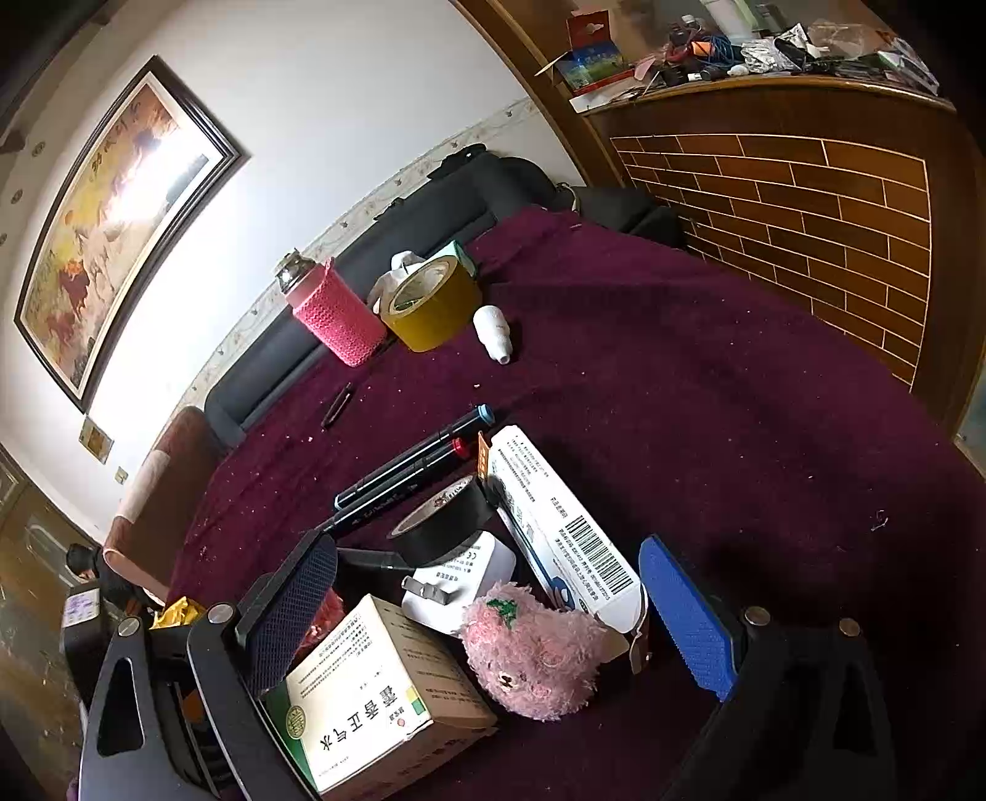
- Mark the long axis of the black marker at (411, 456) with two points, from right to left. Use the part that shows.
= (490, 409) and (333, 504)
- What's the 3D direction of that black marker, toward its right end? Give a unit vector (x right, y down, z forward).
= x=0.84, y=-0.51, z=-0.20
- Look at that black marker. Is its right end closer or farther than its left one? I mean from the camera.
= closer
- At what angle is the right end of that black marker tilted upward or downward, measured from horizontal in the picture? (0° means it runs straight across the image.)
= up by 31 degrees
